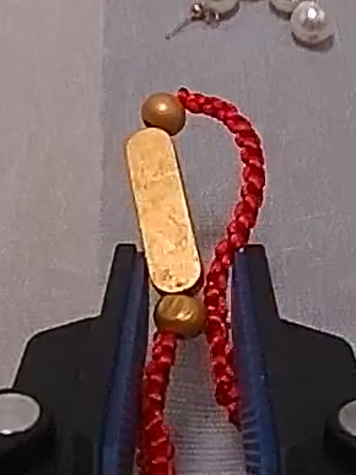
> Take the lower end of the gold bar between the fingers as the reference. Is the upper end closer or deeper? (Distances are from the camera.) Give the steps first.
Ends: upper column 146, row 127; lower column 178, row 293
Axis, lower to upper (right, down, forward): [-0.18, -0.89, 0.42]
Result: deeper
